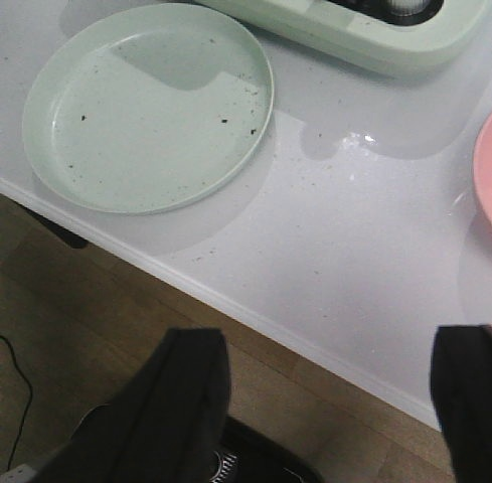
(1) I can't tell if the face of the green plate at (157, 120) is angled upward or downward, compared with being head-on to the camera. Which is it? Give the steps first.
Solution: Normal (right, down, forward): [-0.22, -0.36, -0.91]
Result: up
